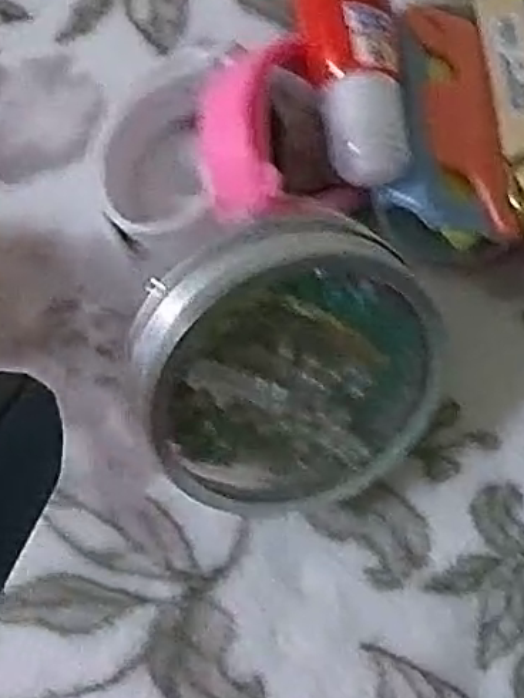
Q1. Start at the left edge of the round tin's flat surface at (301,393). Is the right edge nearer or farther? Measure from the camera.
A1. farther

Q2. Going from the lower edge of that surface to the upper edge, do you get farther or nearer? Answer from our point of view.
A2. nearer

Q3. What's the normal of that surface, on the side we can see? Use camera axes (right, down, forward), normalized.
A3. x=0.23, y=0.55, z=-0.80

